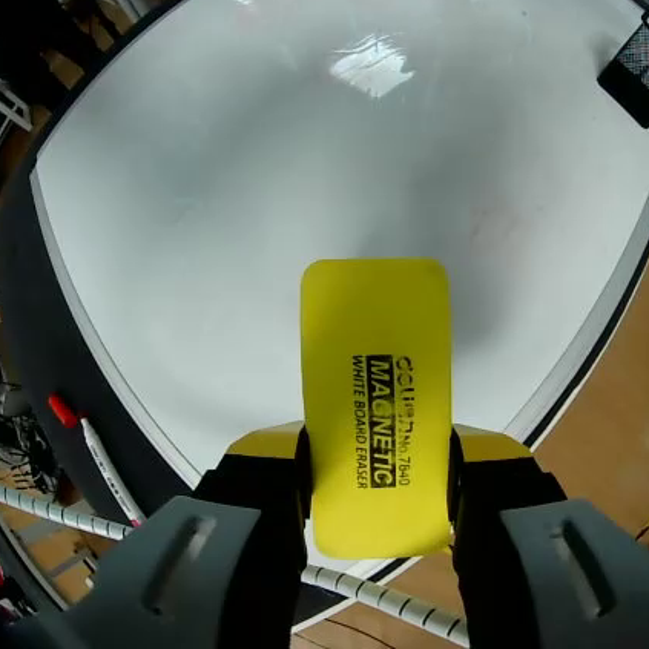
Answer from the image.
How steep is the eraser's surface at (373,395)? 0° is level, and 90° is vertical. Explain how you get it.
Normal (right, down, forward): x=-0.13, y=-0.11, z=-0.99
Up: x=-0.17, y=-0.01, z=-0.99
Result: 6 degrees
